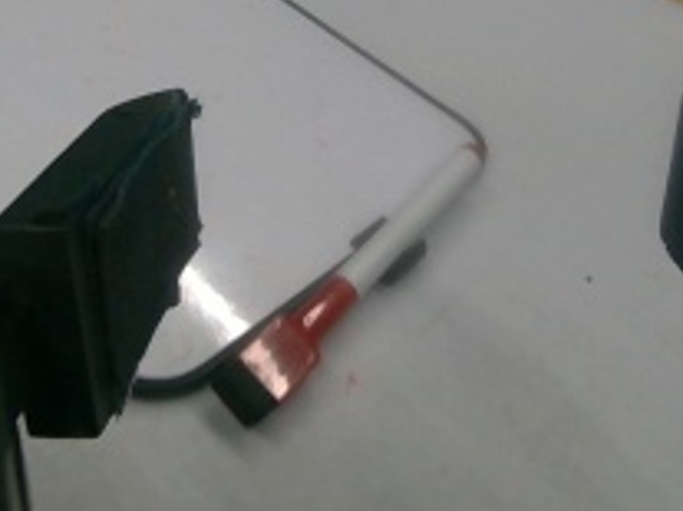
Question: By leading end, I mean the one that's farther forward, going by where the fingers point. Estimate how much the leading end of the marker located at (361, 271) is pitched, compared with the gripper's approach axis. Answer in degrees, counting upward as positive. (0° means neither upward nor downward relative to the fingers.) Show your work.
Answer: Ends: upper (482, 145); lower (230, 407)
Axis, lower to upper (right, down, forward): x=0.57, y=-0.55, z=0.61
Fingers: x=0.04, y=-0.48, z=0.87
Result: 12

